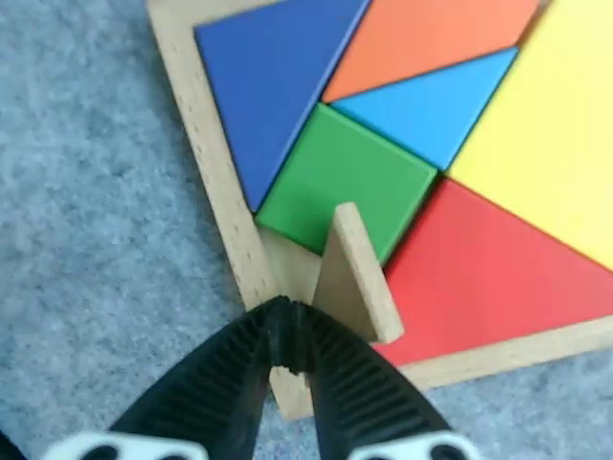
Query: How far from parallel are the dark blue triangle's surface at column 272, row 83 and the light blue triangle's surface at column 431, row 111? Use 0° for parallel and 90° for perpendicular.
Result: 1 degree
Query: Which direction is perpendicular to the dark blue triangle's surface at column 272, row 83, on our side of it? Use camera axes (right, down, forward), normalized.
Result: x=-0.05, y=0.20, z=-0.98
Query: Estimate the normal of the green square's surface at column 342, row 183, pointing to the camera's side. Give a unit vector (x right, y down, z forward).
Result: x=-0.07, y=0.19, z=-0.98
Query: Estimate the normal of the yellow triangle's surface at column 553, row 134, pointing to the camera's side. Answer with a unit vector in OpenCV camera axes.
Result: x=-0.03, y=0.20, z=-0.98
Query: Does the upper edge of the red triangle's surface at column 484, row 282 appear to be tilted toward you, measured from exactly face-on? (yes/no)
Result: Yes
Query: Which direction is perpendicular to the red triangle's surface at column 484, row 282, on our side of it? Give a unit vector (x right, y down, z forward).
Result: x=-0.03, y=0.23, z=-0.97
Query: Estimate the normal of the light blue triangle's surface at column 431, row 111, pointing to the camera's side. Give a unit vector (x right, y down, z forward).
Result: x=-0.05, y=0.17, z=-0.98
